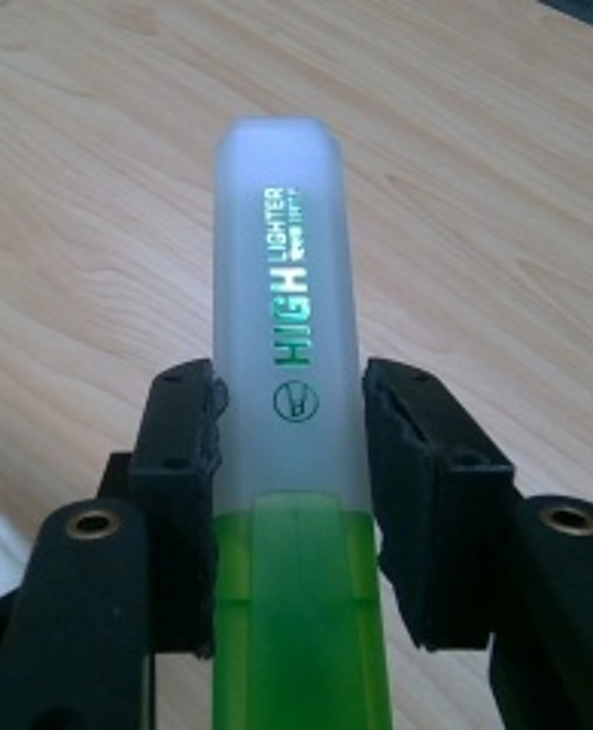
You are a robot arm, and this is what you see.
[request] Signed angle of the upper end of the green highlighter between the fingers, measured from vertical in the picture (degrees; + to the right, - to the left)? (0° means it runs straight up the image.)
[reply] -2
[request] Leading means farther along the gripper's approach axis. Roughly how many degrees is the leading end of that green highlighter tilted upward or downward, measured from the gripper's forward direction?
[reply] 42 deg upward
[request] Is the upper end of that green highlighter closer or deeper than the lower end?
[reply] deeper
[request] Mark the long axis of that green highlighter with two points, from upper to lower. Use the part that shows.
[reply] [282, 117] and [301, 729]
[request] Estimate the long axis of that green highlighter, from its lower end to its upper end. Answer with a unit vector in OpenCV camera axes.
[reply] (-0.03, -0.87, 0.50)
